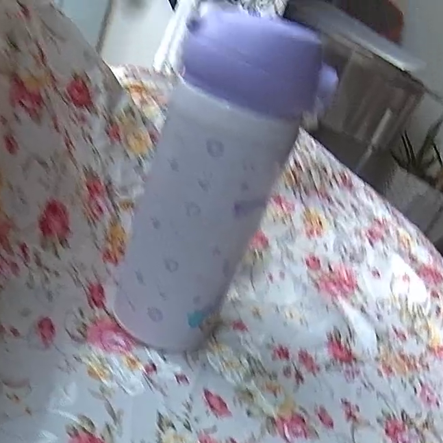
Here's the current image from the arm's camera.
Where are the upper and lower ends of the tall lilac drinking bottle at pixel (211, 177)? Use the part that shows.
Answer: (271, 14) and (147, 344)
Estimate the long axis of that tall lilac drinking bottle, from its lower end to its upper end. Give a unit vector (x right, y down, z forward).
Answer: [0.35, -0.84, -0.42]
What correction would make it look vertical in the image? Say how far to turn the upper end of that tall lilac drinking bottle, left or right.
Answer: turn it 20° left
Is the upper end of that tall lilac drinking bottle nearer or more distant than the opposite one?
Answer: nearer
